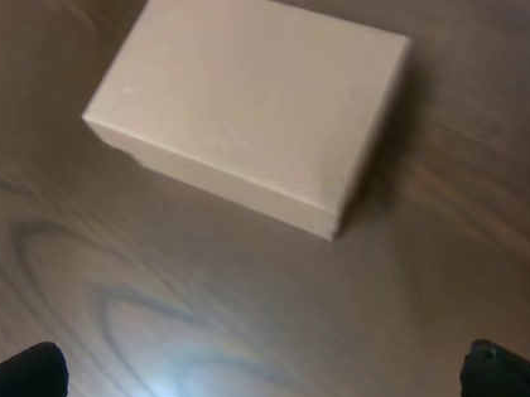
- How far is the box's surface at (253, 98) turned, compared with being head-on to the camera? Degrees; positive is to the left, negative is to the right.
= 11
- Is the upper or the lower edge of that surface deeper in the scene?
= Upper
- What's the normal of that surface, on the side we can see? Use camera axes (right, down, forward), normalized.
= [-0.13, -0.30, -0.94]
